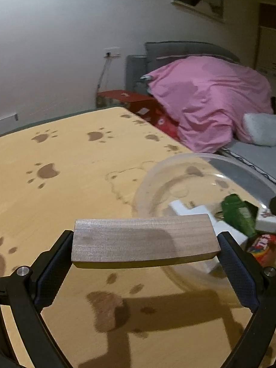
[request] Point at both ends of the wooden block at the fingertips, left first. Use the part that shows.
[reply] x=70, y=245 and x=219, y=235
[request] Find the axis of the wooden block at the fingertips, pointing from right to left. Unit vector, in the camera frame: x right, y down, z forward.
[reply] [-1.00, 0.04, -0.06]
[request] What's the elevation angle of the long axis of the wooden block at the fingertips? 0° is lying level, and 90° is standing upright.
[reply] 3 degrees
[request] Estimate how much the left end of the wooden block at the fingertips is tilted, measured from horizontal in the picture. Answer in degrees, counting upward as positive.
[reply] -4
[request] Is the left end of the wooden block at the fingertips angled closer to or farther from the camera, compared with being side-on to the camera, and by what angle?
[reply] closer by 6 degrees
